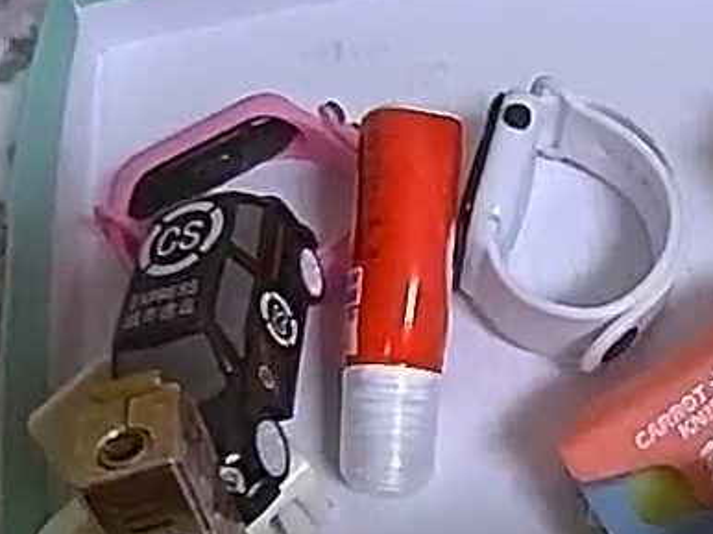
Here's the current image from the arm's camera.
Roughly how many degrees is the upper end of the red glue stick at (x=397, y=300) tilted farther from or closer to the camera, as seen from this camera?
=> 4 deg farther
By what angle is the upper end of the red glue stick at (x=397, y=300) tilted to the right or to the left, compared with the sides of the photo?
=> 4 deg right
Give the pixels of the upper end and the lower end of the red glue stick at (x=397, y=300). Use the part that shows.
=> (x=412, y=107) and (x=385, y=493)
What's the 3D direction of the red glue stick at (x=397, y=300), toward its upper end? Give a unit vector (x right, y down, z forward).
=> (0.07, -0.99, 0.10)
